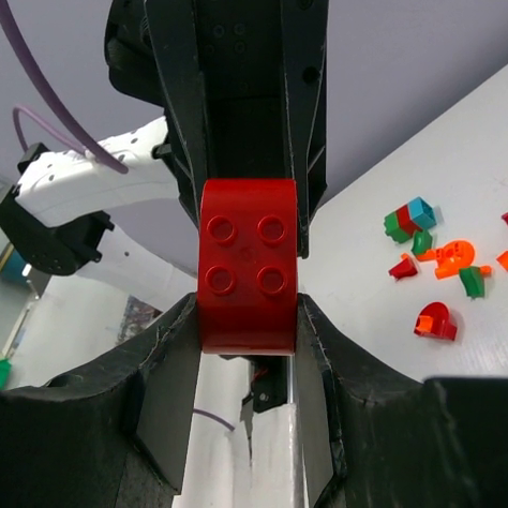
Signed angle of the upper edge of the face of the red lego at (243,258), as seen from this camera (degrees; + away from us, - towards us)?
8

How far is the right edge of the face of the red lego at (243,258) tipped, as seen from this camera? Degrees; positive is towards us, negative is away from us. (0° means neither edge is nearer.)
2

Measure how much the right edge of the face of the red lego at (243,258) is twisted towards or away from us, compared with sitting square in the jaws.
away from us by 2 degrees

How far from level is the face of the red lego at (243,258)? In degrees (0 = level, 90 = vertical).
59 degrees

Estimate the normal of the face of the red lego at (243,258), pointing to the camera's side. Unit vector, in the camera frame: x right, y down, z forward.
x=0.00, y=-0.15, z=-0.99

